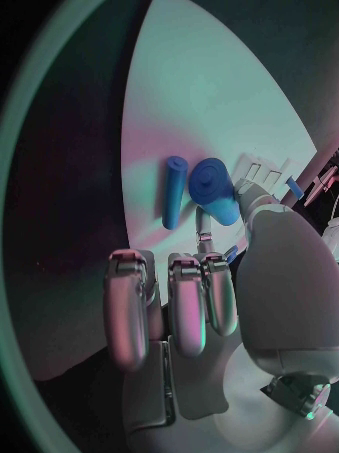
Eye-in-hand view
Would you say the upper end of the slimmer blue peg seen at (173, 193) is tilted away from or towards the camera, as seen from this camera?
Towards.
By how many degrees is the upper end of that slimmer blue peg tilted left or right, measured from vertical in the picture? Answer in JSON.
{"direction": "right", "degrees": 8}
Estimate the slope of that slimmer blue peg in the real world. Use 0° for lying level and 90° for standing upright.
0°.
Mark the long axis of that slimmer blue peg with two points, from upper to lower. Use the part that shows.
(179, 157) and (169, 229)
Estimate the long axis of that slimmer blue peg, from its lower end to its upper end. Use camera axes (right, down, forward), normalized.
x=0.08, y=-0.64, z=-0.77
